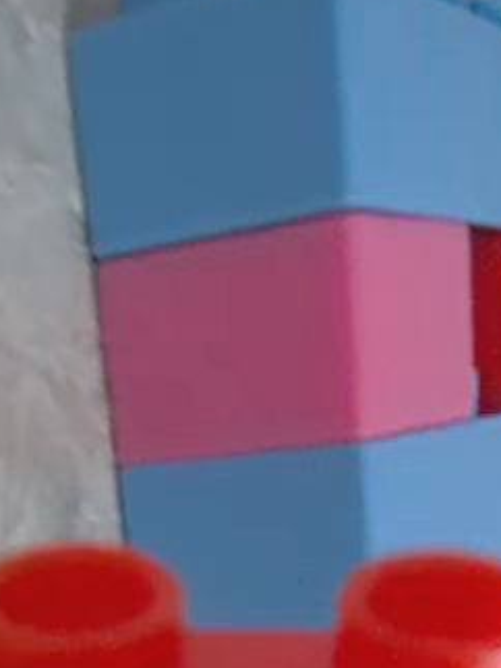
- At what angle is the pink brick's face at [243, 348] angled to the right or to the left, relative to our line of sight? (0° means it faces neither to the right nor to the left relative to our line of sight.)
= 20 degrees left.
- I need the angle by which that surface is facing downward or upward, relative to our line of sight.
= 2 degrees down.
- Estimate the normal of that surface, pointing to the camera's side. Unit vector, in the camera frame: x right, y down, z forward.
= [-0.33, 0.03, -0.94]
